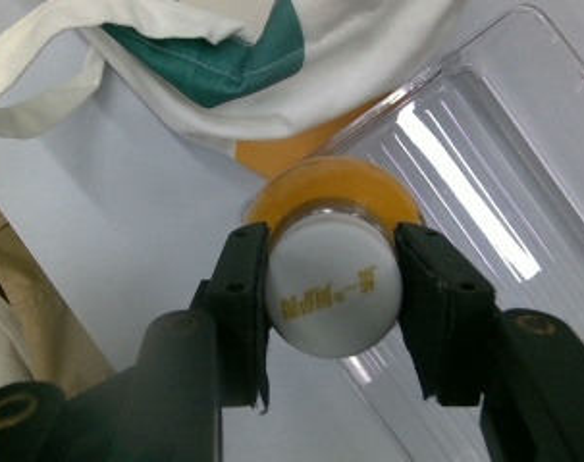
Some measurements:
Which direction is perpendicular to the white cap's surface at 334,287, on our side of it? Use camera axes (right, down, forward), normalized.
(-0.02, 0.13, -0.99)
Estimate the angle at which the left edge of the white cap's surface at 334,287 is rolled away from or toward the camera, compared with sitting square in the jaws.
1° away
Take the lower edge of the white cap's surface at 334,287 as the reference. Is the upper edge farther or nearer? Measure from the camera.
nearer
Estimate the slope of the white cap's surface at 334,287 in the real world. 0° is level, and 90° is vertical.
6°
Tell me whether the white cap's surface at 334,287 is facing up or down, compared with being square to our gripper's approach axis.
up
